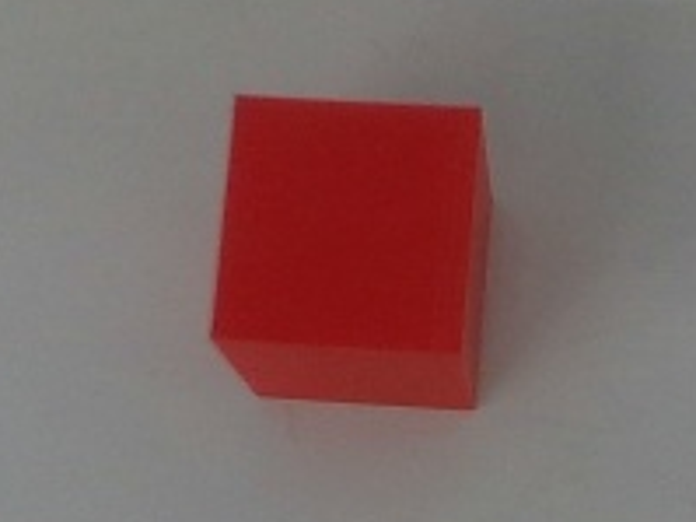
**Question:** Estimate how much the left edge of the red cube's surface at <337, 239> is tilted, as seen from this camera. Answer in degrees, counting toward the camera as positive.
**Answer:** -7

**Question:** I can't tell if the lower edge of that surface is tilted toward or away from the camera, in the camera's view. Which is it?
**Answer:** toward the camera

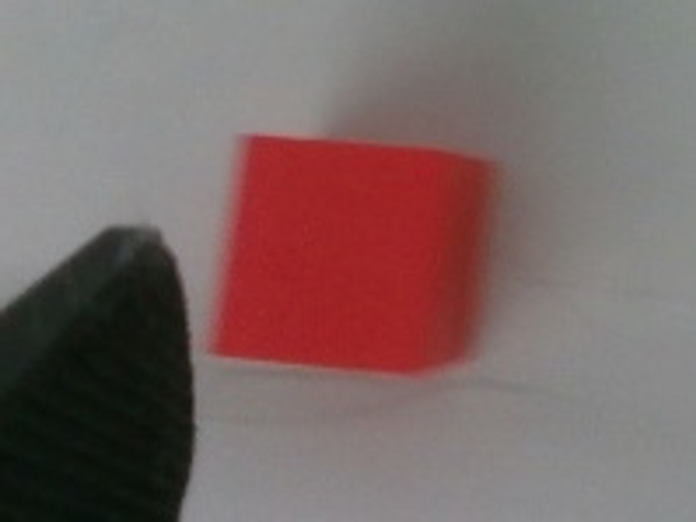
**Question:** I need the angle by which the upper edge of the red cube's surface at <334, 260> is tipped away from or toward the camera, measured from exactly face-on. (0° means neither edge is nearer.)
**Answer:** toward the camera by 3 degrees

